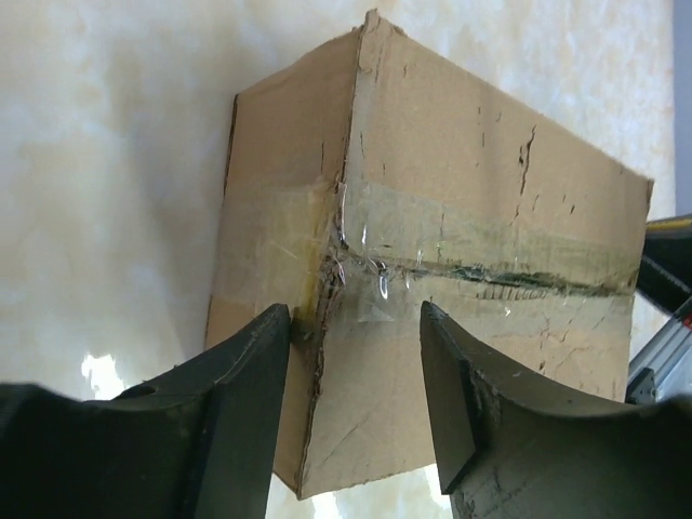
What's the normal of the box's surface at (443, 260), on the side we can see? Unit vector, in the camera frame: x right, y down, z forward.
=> (0.59, 0.08, -0.80)
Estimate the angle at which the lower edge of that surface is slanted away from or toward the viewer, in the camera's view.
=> 7 degrees away from the viewer
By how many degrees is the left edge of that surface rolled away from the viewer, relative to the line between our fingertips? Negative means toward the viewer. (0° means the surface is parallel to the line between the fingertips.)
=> -38
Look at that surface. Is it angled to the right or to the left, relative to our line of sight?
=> to the right
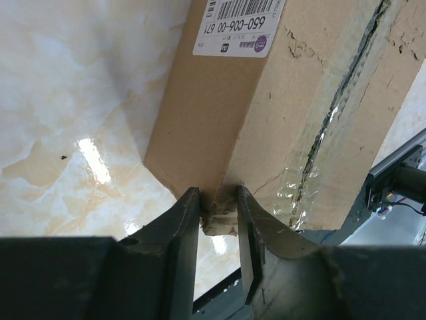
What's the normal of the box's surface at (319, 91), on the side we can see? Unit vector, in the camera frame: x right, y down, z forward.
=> (0.55, 0.35, -0.76)
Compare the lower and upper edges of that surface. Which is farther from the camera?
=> the lower edge
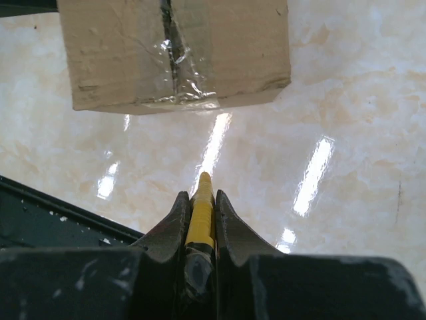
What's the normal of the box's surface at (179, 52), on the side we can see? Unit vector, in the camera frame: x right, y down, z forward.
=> (-0.17, 0.16, -0.97)
